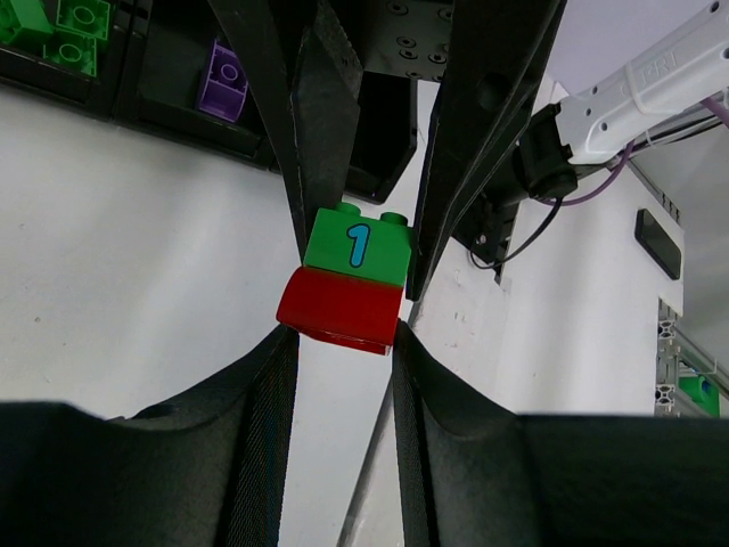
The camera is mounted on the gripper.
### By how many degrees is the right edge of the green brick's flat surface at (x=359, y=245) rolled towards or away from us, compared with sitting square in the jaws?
away from us by 2°

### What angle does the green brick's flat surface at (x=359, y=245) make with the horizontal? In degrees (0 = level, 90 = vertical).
32°

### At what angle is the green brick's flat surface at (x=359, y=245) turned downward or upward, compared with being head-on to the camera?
upward by 19°

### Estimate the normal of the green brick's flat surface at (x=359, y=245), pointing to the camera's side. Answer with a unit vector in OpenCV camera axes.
(0.04, -0.27, -0.96)

